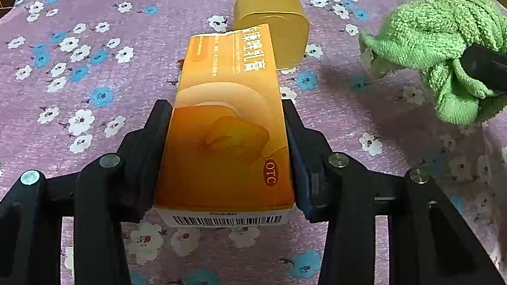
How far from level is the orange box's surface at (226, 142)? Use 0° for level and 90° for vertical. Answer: 7°
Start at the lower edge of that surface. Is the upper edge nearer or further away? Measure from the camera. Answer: further away
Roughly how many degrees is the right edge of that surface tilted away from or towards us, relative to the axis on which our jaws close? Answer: towards by 8°
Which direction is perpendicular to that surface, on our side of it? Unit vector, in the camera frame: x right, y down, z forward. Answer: [-0.05, -0.55, -0.83]
